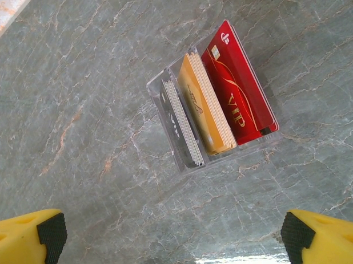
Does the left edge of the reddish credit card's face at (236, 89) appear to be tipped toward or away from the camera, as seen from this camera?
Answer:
away
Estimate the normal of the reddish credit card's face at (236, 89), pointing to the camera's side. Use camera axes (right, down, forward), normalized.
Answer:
(-0.88, 0.27, -0.40)
